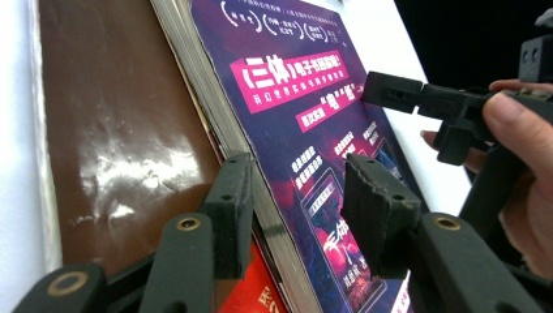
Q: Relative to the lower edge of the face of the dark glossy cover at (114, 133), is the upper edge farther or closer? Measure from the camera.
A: farther
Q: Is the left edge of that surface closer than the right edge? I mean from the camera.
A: yes
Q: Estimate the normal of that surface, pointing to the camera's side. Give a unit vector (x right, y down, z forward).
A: x=0.71, y=-0.33, z=-0.63
